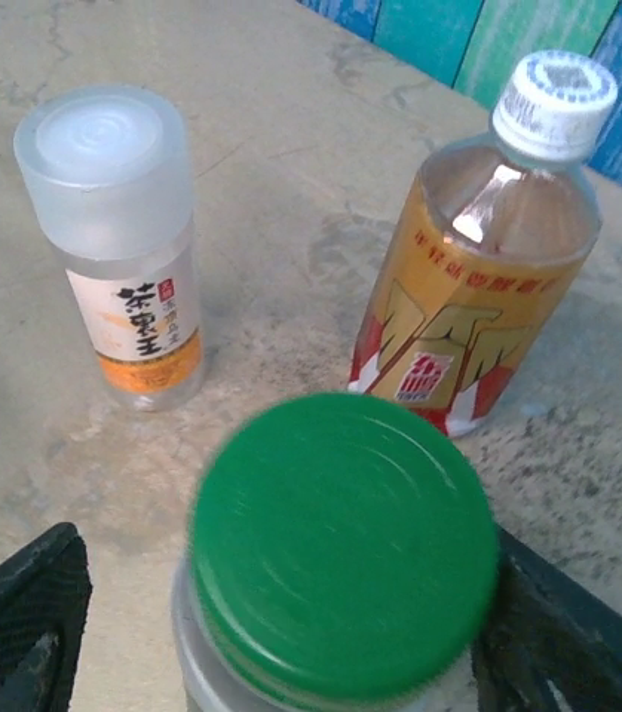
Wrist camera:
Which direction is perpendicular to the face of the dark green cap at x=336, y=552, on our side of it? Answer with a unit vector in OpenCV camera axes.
[0.02, -0.57, -0.82]
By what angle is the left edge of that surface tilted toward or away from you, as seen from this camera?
toward by 4 deg
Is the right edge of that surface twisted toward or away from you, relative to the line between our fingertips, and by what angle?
toward by 1 deg
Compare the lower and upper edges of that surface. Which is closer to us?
lower
